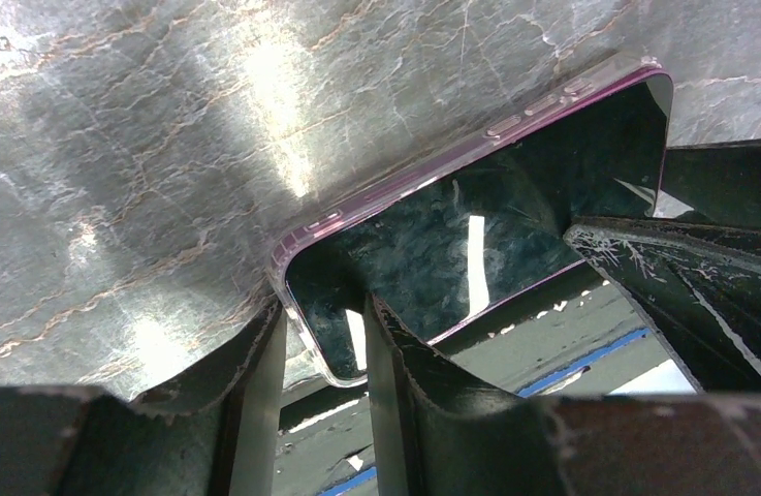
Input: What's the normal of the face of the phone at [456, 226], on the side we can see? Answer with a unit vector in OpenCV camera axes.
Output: (0.44, 0.51, -0.74)
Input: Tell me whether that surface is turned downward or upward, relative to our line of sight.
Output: Downward.
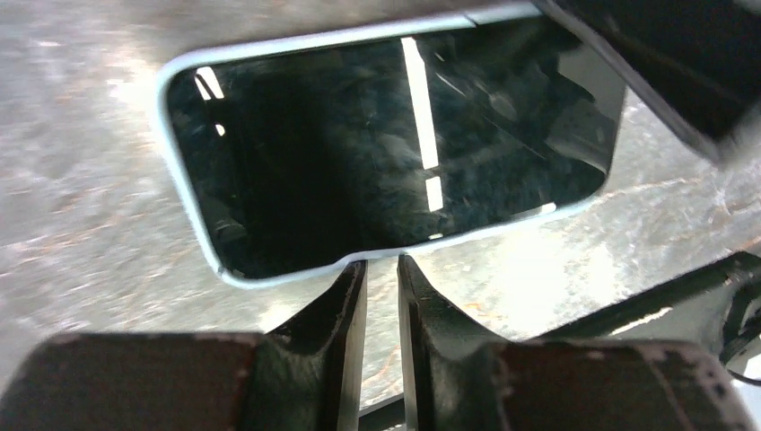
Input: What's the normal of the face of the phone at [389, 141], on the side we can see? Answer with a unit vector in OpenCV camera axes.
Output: (0.26, 0.43, -0.86)
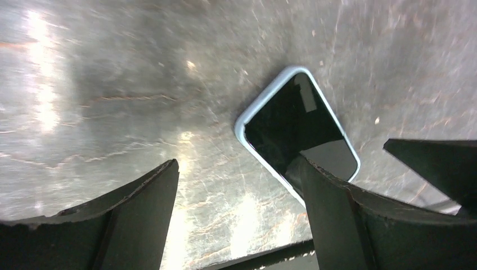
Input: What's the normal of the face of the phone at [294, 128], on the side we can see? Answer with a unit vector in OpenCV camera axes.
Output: (0.43, 0.34, -0.84)
